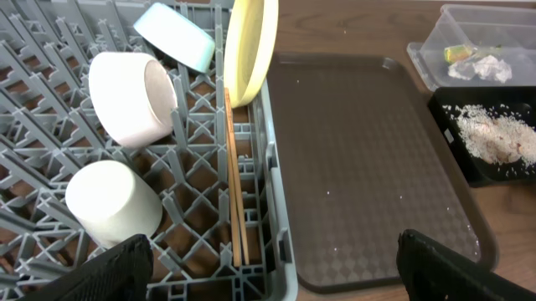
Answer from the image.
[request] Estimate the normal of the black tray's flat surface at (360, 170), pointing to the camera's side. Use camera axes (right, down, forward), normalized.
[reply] x=0.12, y=-0.51, z=-0.85
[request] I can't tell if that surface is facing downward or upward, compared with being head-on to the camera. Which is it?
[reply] Up
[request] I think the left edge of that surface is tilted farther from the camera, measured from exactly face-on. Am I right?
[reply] No
